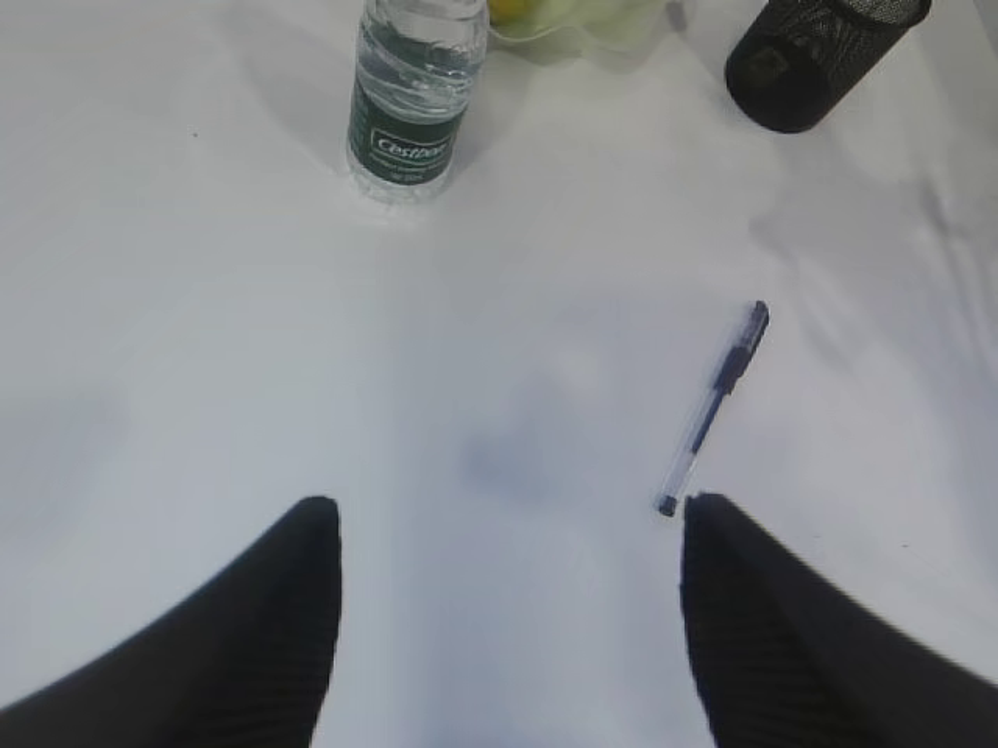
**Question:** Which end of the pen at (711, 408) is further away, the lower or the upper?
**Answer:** The upper end

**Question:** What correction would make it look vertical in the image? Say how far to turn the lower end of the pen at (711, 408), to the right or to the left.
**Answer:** Turn it 27° to the right

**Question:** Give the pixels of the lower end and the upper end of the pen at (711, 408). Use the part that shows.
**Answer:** (658, 512) and (766, 303)

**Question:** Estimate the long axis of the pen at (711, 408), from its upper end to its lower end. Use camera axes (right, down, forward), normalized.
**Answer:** x=-0.51, y=0.80, z=-0.32

